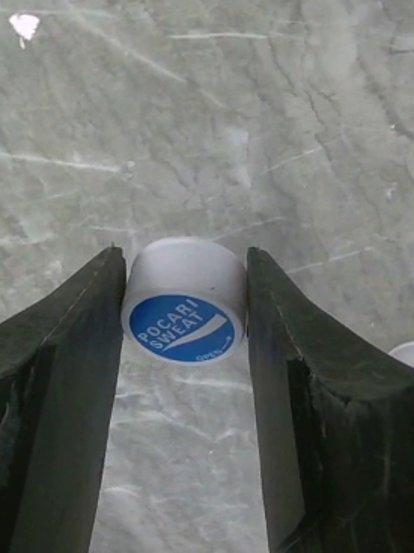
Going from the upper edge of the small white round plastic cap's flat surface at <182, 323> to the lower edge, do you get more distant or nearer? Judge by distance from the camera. More distant
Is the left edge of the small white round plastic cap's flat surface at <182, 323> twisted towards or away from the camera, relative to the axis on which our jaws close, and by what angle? 4 degrees away from the camera
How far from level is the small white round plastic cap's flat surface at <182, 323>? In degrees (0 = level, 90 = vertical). 18 degrees
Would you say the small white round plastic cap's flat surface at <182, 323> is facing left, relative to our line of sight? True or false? True
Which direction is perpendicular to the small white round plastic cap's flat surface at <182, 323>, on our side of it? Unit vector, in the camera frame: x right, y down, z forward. [-0.08, 0.74, -0.66]
